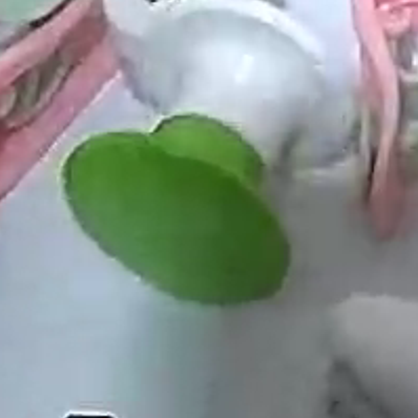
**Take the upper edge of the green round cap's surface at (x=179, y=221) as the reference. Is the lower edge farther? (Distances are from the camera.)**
Yes

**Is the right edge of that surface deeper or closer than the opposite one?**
Closer

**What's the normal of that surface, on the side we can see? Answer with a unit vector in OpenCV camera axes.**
[-0.39, 0.70, -0.60]

